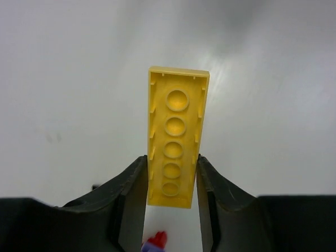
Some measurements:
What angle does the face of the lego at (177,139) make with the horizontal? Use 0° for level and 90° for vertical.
20 degrees
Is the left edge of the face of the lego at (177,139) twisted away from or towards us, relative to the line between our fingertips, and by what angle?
0 degrees
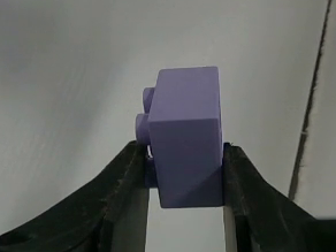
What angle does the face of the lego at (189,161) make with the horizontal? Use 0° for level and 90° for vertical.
51 degrees
